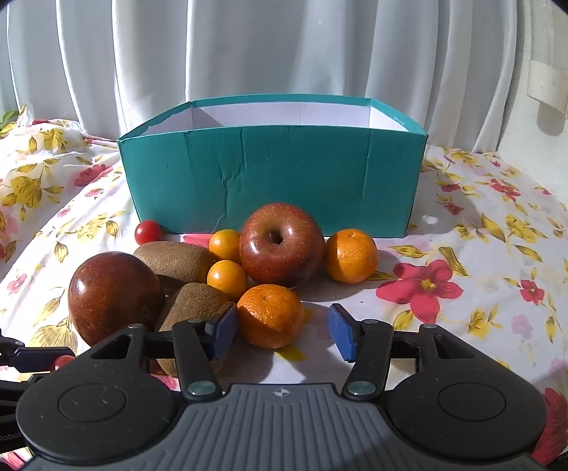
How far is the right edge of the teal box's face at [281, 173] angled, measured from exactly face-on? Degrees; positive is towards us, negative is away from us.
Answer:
3
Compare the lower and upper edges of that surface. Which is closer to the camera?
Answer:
Upper
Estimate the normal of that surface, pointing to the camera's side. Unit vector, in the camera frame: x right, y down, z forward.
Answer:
[-0.04, 0.61, -0.79]
